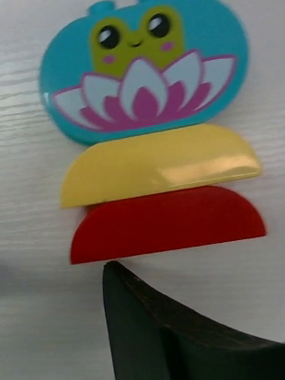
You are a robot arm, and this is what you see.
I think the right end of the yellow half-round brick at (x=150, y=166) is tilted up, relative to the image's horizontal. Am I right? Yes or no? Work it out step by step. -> Ends: right (x=258, y=144); left (x=57, y=184)
Result: Yes
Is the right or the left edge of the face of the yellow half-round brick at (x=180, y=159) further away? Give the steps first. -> Normal (right, down, forward): [0.18, 0.03, -0.98]
Result: The right edge
